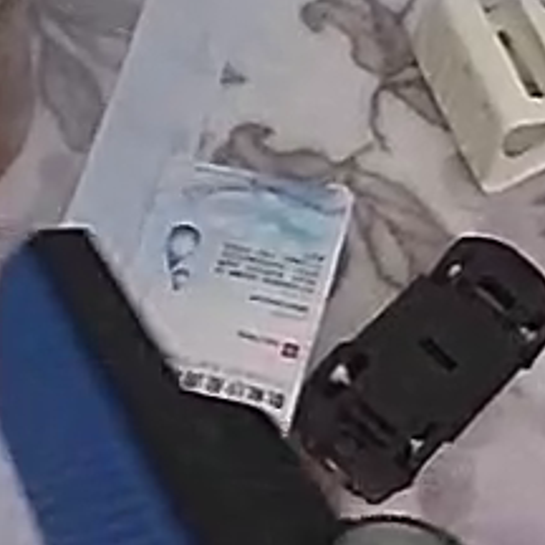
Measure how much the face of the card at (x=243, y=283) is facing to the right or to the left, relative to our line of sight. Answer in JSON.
{"direction": "right", "degrees": 4}

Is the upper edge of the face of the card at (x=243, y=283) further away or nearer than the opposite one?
Further away

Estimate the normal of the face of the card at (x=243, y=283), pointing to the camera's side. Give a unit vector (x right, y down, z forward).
[0.08, -0.55, -0.83]

